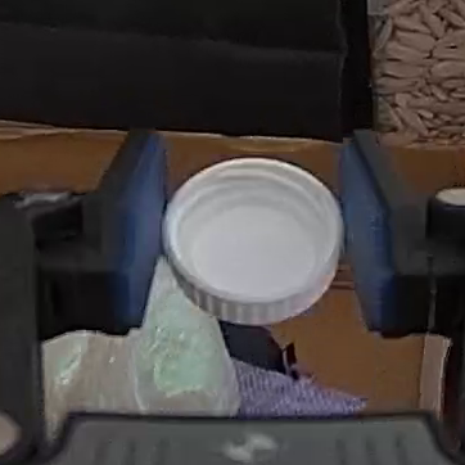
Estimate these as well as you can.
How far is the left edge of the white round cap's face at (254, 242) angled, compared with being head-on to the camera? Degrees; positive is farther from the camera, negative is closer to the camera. 0
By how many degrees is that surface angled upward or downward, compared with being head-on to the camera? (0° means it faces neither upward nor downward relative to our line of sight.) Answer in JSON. {"direction": "up", "degrees": 13}
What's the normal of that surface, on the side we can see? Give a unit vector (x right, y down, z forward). x=-0.02, y=-0.24, z=-0.97
